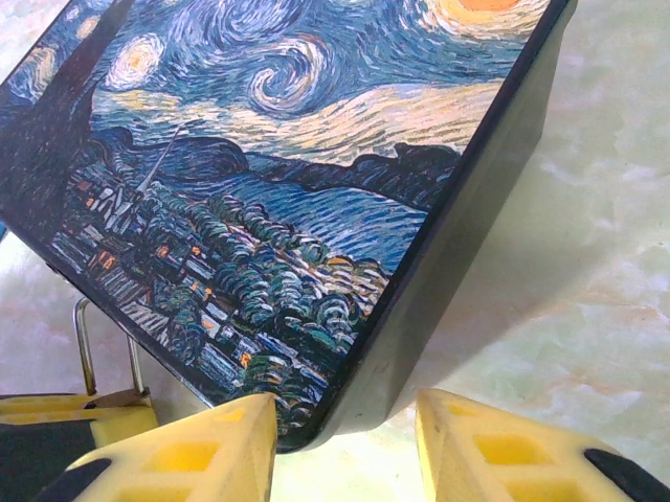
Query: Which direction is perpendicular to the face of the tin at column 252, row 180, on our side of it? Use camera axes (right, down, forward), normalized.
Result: x=-0.33, y=-0.34, z=-0.88
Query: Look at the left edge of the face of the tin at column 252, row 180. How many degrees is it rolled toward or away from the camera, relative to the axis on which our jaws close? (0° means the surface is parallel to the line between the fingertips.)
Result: away by 17 degrees
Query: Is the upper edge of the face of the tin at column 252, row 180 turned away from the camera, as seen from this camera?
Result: yes
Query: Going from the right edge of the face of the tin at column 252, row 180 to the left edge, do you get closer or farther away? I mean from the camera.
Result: farther away
